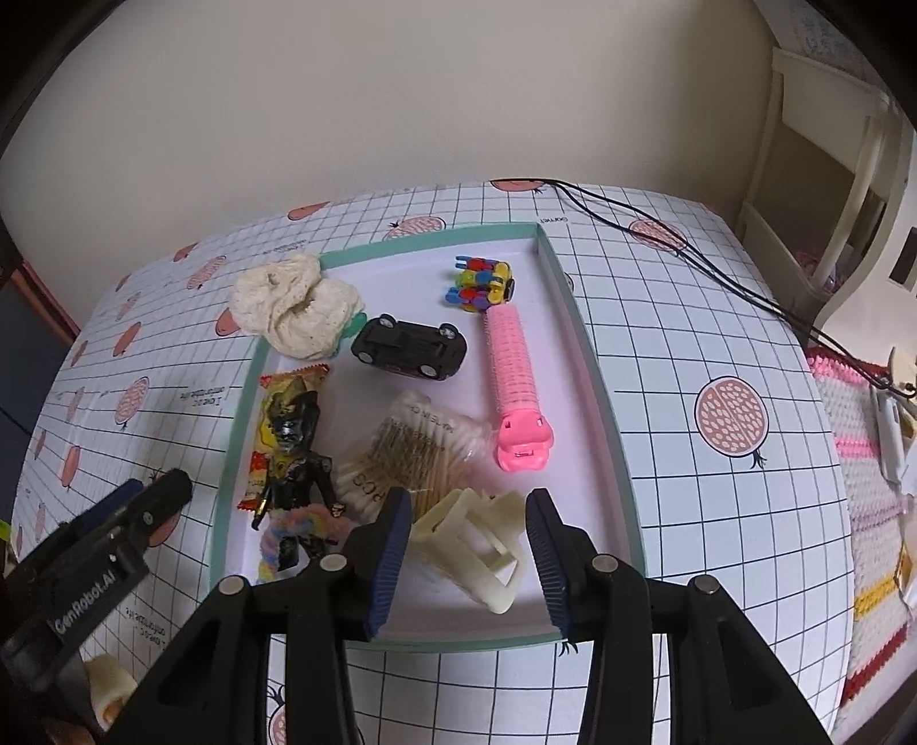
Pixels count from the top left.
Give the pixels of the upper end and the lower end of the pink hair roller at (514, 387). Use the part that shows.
(500, 303) and (527, 472)

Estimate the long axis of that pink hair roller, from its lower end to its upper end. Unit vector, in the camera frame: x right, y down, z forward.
x=-0.04, y=-0.78, z=0.62

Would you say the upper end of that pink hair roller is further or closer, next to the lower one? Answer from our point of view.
further

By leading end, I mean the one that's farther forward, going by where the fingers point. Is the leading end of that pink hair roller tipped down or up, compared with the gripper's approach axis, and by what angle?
up by 42 degrees

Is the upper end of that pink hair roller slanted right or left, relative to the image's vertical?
left

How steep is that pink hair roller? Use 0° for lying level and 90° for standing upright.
3 degrees

